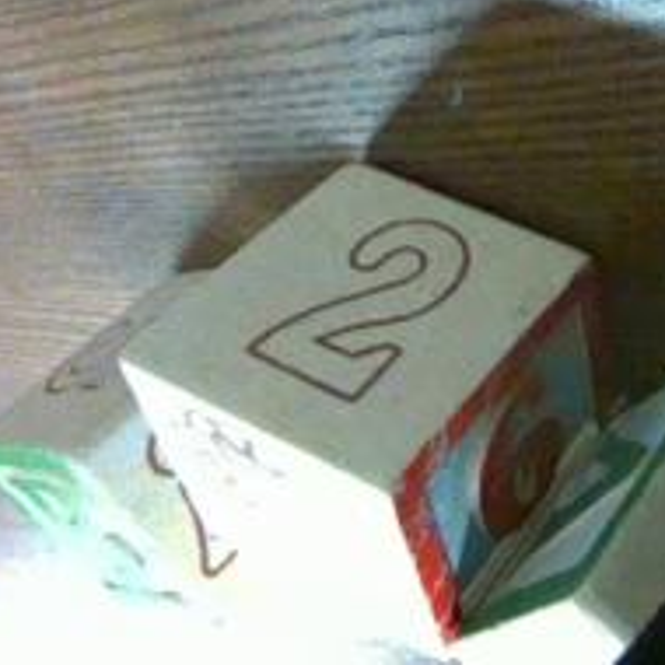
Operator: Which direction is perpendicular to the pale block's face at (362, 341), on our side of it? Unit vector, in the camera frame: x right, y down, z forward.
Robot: [-0.21, -0.70, -0.69]
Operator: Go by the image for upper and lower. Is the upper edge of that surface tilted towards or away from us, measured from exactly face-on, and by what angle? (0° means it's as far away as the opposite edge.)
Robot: Away from us by 45°
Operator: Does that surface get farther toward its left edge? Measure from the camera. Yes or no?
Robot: Yes
